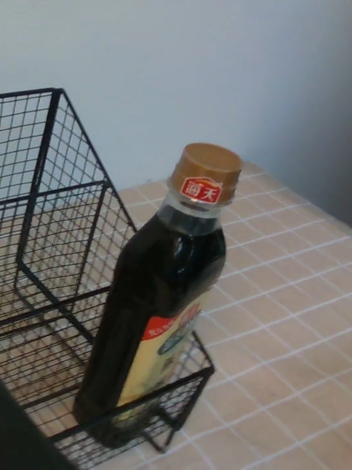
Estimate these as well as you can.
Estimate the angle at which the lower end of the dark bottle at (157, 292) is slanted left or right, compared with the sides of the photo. 25° left
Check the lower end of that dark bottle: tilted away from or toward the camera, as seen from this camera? Away from the camera
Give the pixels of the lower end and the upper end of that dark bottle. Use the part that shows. (94, 430) and (224, 148)
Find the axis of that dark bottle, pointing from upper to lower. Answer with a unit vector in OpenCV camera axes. x=-0.33, y=0.80, z=0.49
